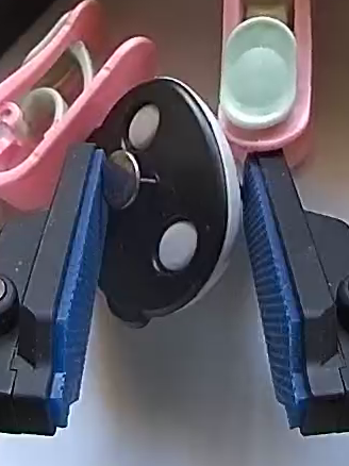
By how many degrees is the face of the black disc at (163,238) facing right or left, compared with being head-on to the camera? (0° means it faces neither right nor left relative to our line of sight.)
Left by 32 degrees.

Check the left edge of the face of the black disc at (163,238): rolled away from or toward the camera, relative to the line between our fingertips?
Away.

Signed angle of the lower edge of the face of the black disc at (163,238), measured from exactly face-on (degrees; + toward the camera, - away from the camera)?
-12

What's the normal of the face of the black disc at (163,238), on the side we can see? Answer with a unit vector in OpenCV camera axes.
[-0.51, 0.17, -0.84]

